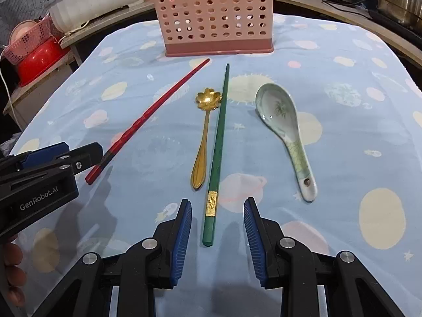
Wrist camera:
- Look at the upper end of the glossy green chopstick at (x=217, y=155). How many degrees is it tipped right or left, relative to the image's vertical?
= 7° right.
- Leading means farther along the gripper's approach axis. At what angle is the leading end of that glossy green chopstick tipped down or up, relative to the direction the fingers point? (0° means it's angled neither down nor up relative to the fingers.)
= 37° up.
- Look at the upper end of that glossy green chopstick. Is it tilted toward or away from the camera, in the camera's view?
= Away from the camera.
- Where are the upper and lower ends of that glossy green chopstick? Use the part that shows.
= (x=228, y=63) and (x=206, y=246)
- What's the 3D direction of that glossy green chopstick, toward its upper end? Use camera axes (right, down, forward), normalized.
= [0.11, -0.79, 0.60]
